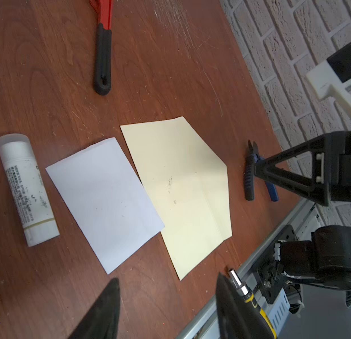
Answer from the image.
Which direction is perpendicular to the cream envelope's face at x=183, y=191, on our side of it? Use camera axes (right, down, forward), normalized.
[0.59, -0.31, -0.74]

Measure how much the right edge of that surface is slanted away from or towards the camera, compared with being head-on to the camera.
40 deg away from the camera

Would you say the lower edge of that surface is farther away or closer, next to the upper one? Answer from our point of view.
closer

